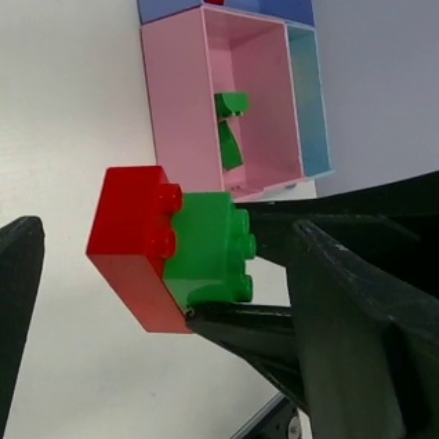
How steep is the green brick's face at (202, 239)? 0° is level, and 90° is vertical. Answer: 64 deg.
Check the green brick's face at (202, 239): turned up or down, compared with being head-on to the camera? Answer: Up.
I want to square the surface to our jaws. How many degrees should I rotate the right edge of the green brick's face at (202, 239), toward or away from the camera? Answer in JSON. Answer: {"turn": "away", "degrees": 9}
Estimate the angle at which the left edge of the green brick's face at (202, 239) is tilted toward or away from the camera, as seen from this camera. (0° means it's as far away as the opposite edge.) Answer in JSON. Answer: {"direction": "away", "degrees": 8}
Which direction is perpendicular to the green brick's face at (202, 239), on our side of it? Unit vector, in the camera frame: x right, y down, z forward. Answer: x=-0.09, y=-0.48, z=-0.87
